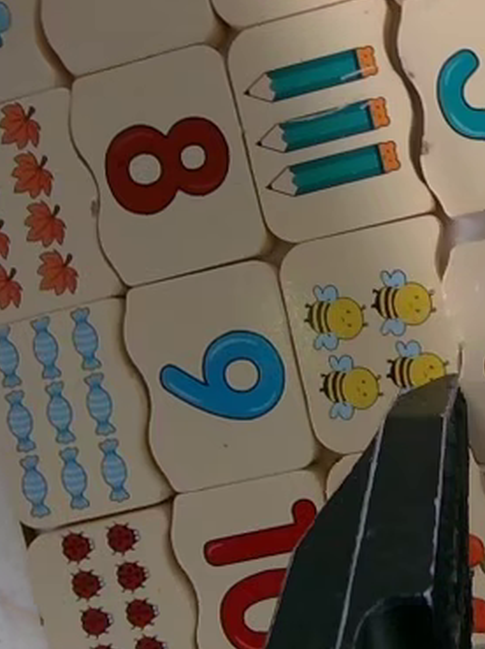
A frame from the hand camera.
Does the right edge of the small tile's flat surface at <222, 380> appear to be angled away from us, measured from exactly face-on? No.
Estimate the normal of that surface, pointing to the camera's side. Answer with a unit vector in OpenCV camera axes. x=-0.40, y=0.06, z=-0.92
